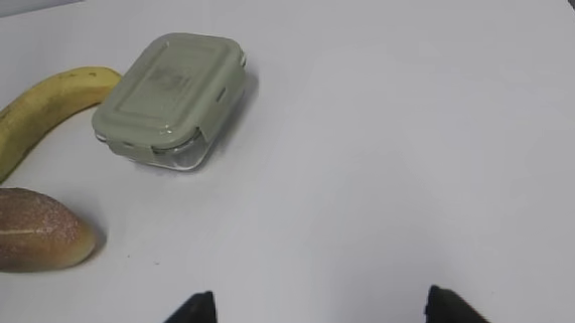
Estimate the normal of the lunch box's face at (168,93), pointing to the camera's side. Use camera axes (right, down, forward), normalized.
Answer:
(-0.19, -0.64, -0.74)
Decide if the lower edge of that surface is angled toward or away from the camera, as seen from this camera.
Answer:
Toward the camera
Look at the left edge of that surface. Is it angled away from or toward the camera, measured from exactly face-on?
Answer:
Away from the camera
